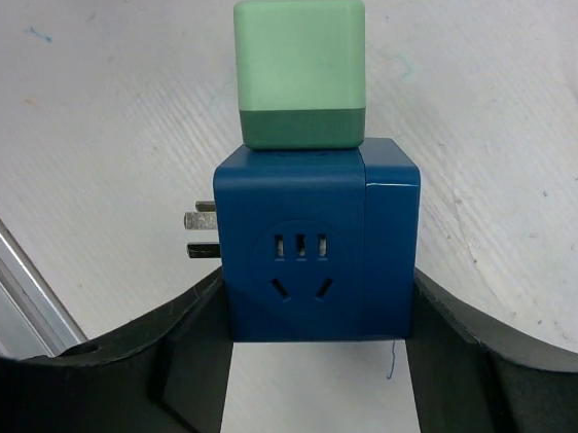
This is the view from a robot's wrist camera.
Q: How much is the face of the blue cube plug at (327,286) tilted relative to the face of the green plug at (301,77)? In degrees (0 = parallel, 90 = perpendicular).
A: 3°
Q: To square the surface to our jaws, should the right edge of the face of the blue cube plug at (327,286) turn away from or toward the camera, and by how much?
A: 0°
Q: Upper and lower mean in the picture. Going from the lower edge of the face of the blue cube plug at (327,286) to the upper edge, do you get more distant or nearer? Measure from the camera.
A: Nearer
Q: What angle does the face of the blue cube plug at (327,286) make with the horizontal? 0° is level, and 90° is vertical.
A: 17°
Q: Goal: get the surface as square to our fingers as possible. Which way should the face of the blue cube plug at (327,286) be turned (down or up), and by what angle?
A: Turn it 30° down
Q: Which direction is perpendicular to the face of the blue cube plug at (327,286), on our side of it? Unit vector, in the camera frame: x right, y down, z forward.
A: (-0.09, 0.32, -0.94)
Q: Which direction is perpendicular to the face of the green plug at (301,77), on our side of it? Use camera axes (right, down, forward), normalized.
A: (-0.09, 0.26, -0.96)
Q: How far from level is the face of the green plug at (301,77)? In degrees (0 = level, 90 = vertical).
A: 14°
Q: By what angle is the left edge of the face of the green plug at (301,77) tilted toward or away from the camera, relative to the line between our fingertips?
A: 0°
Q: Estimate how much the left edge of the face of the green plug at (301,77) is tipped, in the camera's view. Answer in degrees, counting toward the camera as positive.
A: -3
